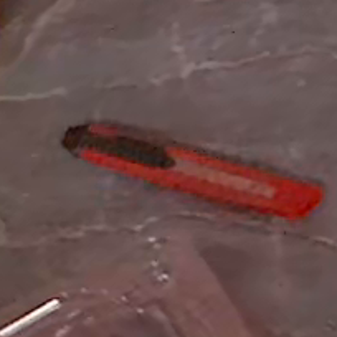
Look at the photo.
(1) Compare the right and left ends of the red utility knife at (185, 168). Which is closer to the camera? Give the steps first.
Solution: Ends: left (64, 133); right (319, 207)
Axis, right to left (right, down, forward): (-0.84, -0.25, 0.48)
Result: the right end
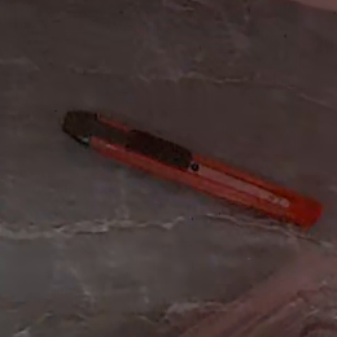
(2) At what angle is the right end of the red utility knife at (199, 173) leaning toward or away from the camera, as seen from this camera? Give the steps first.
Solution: Ends: right (319, 220); left (62, 119)
Axis, left to right (right, down, forward): (0.94, 0.34, 0.03)
Result: away from the camera by 3 degrees
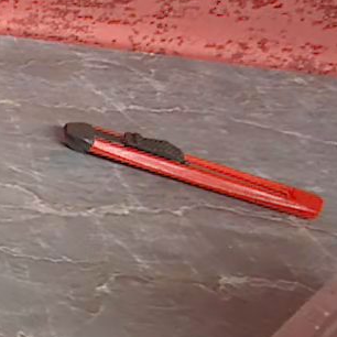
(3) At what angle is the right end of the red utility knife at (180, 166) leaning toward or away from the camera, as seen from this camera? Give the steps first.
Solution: Ends: right (321, 210); left (62, 128)
Axis, left to right (right, down, forward): (0.86, 0.33, 0.39)
Result: away from the camera by 24 degrees
